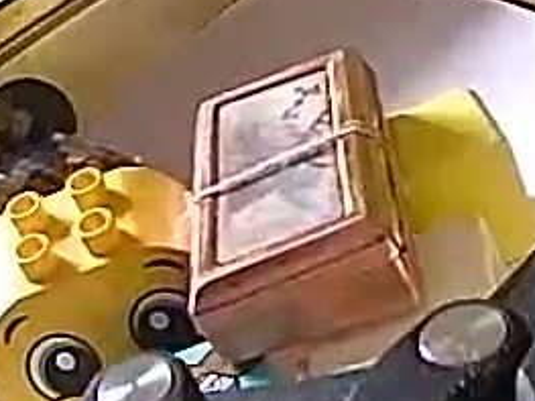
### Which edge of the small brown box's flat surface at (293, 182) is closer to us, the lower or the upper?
lower

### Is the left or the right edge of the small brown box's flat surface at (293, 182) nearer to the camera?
right

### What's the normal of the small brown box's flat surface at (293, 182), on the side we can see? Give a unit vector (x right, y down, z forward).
(-0.42, -0.78, -0.47)

